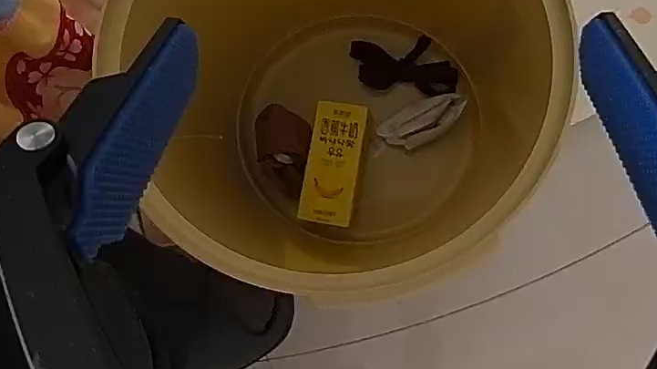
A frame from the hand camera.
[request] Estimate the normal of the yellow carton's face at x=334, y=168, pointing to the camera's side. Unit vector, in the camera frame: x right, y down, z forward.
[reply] [-0.16, -0.12, -0.98]
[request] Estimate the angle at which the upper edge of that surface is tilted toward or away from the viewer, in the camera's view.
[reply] 9° away
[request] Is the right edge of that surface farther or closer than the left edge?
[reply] Closer
